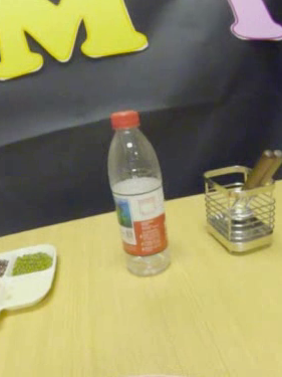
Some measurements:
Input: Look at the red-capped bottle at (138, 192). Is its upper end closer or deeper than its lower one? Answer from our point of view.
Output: closer
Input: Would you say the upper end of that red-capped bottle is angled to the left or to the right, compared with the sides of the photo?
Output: left
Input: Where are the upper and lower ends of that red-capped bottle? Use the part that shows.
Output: (122, 111) and (151, 275)
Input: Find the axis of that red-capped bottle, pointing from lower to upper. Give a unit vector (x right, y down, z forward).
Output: x=-0.14, y=-0.98, z=-0.17
